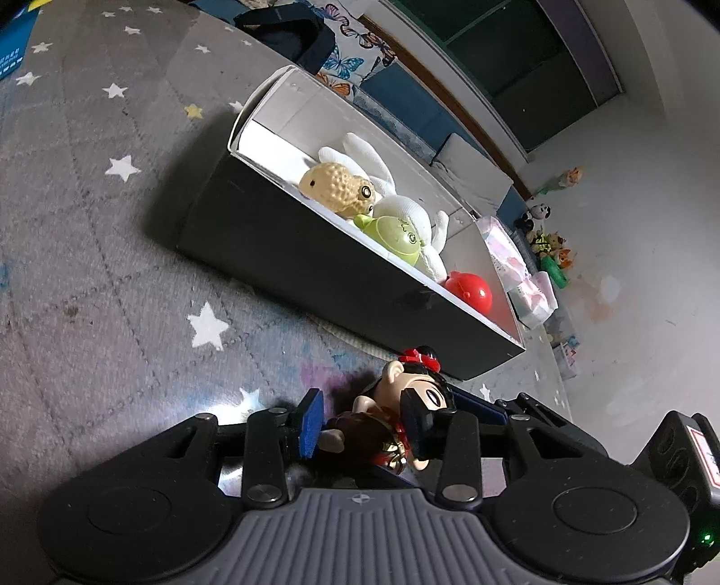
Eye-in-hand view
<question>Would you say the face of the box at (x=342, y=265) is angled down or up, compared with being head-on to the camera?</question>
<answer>Down</answer>
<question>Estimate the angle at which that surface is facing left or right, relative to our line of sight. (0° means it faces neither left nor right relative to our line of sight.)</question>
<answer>Left by 3°</answer>
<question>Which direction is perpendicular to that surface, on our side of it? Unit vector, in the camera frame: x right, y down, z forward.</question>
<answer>x=-0.01, y=0.79, z=-0.61</answer>
